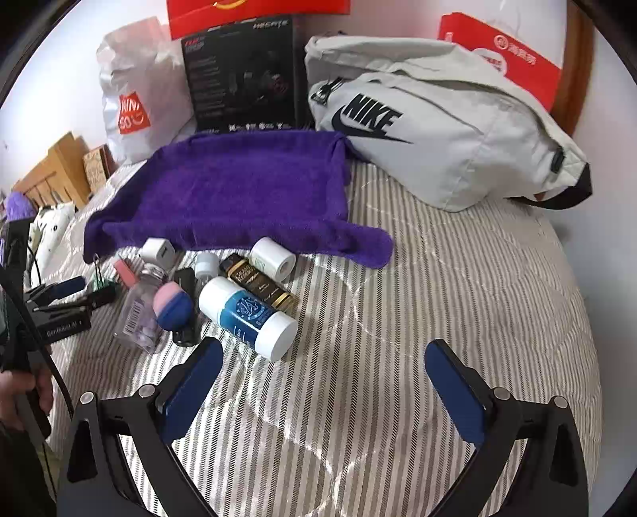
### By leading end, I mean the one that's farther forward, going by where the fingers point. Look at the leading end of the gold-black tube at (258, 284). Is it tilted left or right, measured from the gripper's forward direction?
Left

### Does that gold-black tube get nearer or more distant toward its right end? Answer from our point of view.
Nearer

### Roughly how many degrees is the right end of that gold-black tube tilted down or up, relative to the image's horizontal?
35 degrees down

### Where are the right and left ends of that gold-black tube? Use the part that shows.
(294, 309) and (223, 259)

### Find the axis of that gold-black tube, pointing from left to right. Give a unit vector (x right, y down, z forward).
x=0.81, y=0.46, z=-0.35

